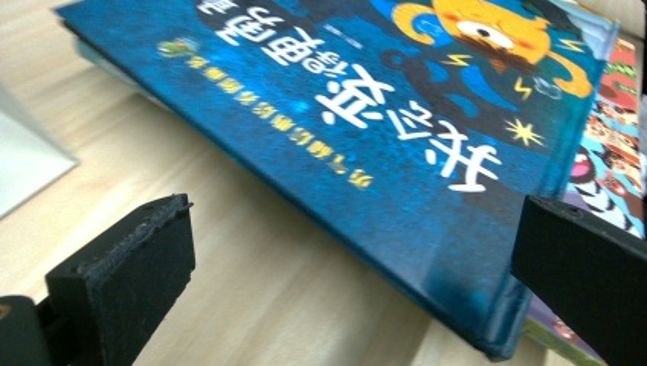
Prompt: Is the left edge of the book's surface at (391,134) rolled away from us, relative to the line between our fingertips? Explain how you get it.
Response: Normal (right, down, forward): [0.16, -0.56, -0.81]
Line between the fingertips: [1.00, 0.00, 0.00]
Result: no

